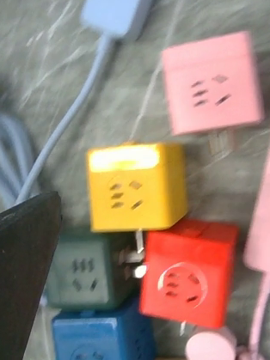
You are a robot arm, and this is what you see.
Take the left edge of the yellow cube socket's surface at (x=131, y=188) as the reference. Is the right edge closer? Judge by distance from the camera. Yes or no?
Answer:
Yes.
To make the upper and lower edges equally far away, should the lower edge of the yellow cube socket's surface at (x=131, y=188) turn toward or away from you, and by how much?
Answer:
Turn it 7° toward me.
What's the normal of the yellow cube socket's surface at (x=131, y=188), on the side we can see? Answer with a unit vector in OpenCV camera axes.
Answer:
x=-0.35, y=0.09, z=-0.93
